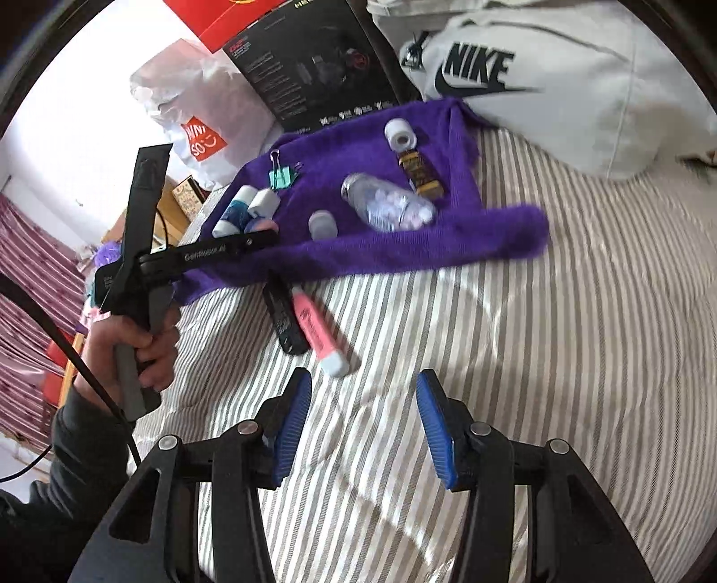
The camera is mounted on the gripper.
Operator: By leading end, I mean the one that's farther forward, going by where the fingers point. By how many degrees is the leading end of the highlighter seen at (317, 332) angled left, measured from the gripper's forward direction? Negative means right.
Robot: 31
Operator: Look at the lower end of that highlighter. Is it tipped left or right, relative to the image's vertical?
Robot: Right.
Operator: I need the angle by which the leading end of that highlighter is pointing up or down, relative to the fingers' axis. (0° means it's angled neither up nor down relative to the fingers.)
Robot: Up by 30 deg.
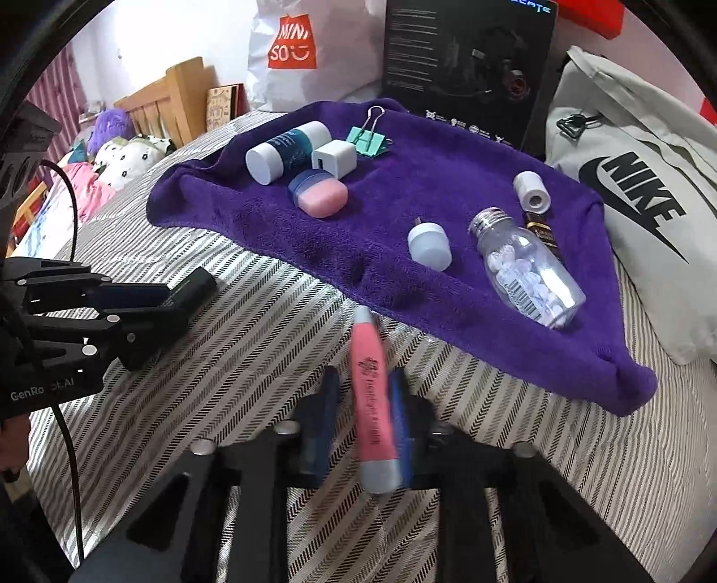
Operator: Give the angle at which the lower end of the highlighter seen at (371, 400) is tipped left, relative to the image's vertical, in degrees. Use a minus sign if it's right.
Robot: -6
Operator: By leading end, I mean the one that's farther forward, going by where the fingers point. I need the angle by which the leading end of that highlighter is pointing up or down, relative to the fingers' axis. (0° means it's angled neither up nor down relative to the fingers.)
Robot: Up by 42 deg.
